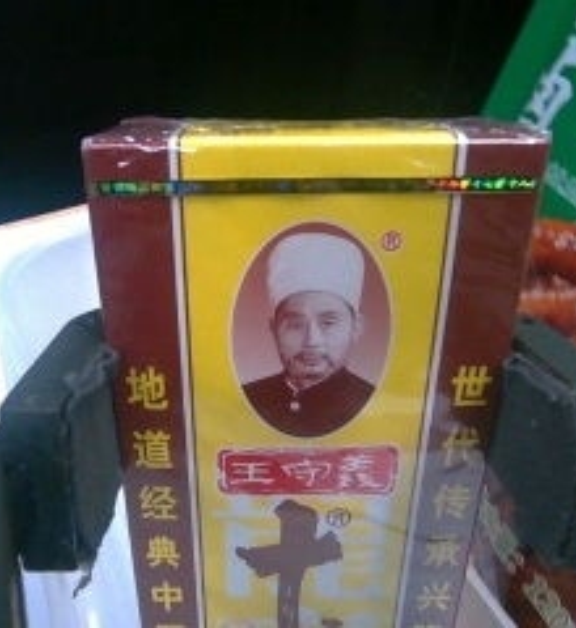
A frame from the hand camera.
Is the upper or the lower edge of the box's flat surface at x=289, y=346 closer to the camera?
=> Upper
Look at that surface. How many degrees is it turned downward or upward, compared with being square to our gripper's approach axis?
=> Down by 1 deg
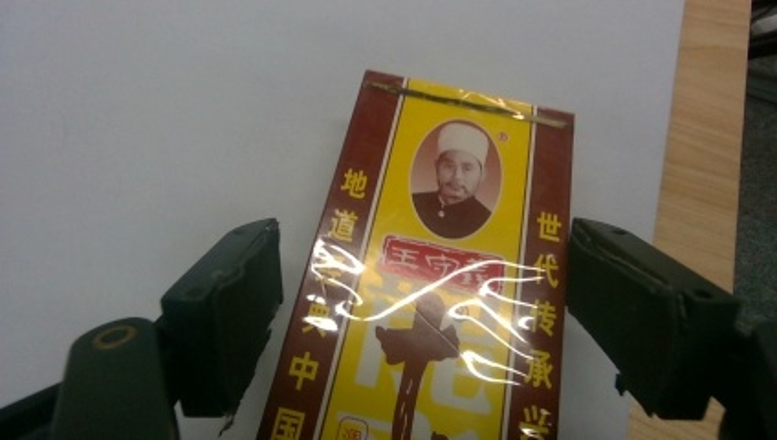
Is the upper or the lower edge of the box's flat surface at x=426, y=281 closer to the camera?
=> Lower
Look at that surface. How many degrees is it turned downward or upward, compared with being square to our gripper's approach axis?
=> Up by 38 deg
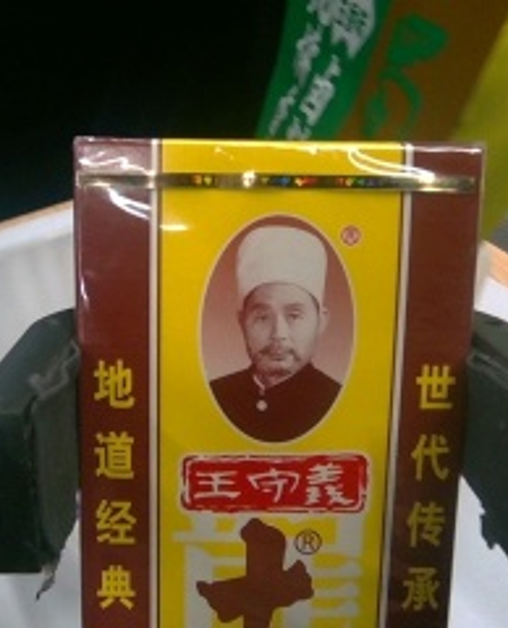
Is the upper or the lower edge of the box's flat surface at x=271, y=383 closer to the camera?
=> Upper
